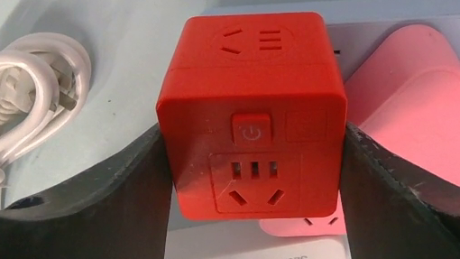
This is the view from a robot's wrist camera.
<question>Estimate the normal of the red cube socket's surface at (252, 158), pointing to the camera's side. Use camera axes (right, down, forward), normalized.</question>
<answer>x=-0.06, y=0.60, z=-0.80</answer>
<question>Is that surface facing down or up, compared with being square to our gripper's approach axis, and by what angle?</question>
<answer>21 deg up.</answer>
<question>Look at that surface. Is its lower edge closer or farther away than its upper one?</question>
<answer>Farther away.</answer>
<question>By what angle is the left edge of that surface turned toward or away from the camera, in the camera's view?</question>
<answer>1 deg away.</answer>
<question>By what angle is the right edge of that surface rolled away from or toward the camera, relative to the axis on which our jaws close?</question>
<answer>0 deg.</answer>
